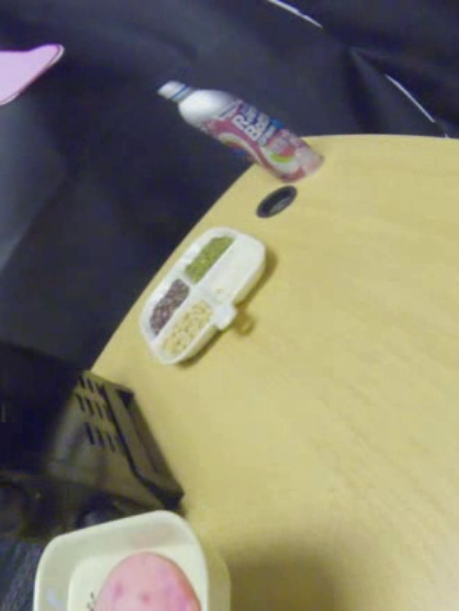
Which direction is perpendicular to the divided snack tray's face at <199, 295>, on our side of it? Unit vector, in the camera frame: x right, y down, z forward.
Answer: x=-0.73, y=-0.47, z=-0.50
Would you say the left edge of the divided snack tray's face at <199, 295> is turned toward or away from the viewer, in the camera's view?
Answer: Away
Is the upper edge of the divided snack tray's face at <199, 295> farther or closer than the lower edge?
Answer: Farther
